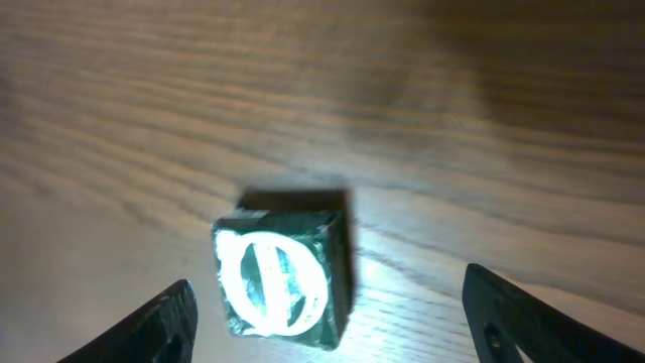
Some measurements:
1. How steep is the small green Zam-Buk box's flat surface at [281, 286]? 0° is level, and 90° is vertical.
1 degree.
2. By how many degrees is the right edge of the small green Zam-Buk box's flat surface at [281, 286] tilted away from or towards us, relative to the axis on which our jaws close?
Towards us by 16 degrees.
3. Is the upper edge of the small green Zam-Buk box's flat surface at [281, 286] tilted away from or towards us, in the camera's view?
Towards us.
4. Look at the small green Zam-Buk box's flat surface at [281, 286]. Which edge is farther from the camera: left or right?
The left edge.
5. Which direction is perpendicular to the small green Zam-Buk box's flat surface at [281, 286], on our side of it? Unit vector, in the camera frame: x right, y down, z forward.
x=-0.27, y=0.22, z=-0.94
